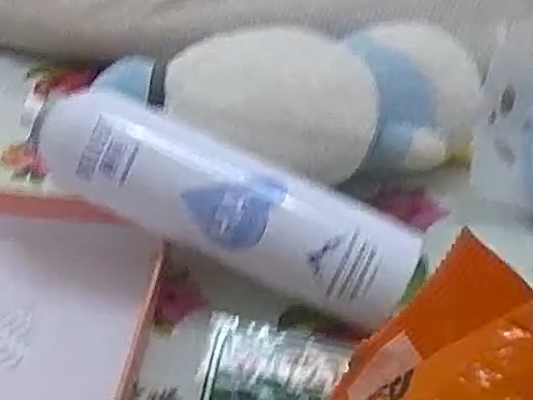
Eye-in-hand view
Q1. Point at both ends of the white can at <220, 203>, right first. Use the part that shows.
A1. <407, 290> and <34, 118>

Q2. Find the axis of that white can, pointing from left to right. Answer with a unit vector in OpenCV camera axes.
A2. [0.90, 0.43, -0.06]

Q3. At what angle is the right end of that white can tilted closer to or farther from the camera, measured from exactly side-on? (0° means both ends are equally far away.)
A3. closer by 6 degrees

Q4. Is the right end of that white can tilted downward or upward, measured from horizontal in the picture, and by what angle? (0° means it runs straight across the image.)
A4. down by 25 degrees

